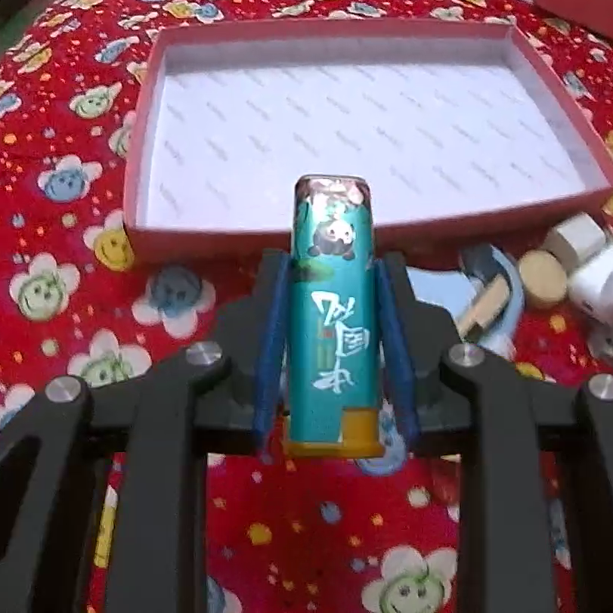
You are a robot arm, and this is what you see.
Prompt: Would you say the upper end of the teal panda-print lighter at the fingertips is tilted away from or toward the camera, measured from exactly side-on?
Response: Away

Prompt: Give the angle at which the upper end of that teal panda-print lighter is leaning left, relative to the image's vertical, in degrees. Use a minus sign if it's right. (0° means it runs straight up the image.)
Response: 1

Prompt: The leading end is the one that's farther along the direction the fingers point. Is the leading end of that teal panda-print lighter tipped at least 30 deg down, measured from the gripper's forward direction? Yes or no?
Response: No

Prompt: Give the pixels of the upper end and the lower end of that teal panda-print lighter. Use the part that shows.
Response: x=329, y=174 and x=335, y=459

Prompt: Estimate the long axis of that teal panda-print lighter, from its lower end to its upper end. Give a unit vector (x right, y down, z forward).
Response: [0.00, -0.96, 0.28]

